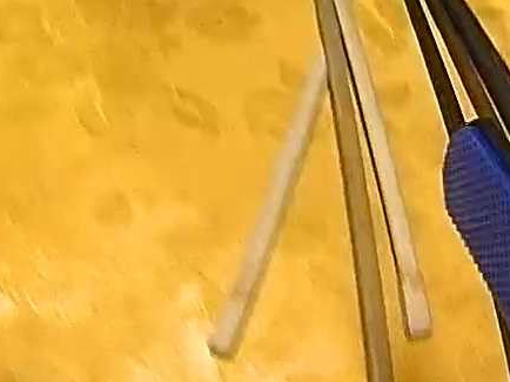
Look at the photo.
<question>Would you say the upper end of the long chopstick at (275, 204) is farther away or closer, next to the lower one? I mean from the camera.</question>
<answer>Farther away.</answer>
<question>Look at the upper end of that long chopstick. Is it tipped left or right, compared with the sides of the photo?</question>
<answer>Right.</answer>
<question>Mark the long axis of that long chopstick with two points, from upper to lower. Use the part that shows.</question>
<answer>(325, 47) and (219, 356)</answer>
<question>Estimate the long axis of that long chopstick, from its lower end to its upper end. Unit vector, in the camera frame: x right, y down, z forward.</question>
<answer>x=0.28, y=-0.78, z=0.56</answer>
